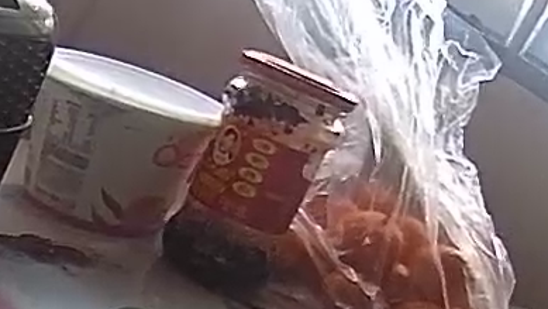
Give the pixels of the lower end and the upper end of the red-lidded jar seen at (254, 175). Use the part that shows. (205, 282) and (304, 69)
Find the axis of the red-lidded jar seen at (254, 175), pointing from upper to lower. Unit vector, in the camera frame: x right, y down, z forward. x=-0.41, y=0.89, z=0.18
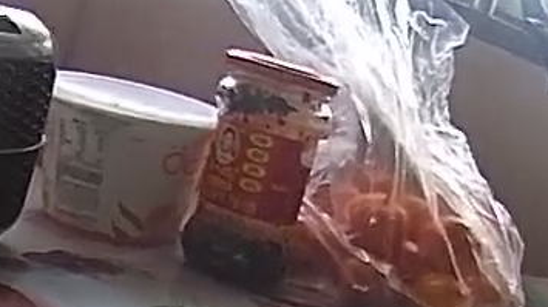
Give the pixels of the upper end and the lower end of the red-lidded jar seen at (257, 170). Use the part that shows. (287, 62) and (225, 279)
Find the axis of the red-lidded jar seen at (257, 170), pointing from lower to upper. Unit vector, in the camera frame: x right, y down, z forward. x=0.29, y=-0.94, z=-0.17
